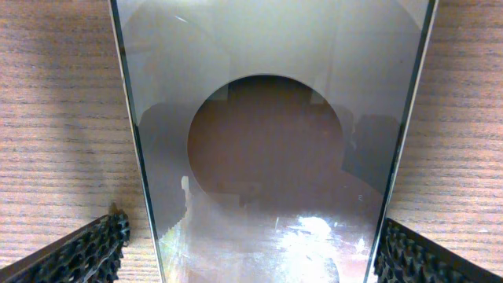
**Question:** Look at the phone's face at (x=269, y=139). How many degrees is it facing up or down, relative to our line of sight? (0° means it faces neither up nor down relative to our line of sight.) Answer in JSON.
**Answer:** {"direction": "down", "degrees": 20}

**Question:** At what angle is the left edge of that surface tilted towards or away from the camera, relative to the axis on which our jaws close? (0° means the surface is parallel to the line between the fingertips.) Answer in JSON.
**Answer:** {"direction": "away", "degrees": 1}

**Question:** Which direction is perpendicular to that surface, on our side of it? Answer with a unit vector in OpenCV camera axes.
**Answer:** [-0.03, 0.35, -0.94]

